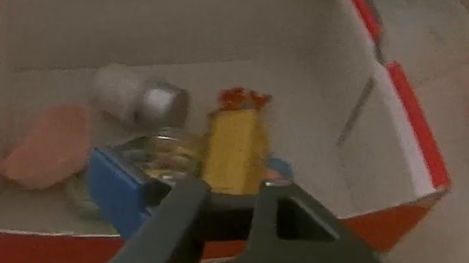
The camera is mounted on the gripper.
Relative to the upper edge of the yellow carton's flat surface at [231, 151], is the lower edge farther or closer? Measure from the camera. closer
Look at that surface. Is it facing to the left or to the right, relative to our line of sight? left
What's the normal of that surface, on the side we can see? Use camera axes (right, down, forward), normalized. (-0.30, -0.62, -0.73)
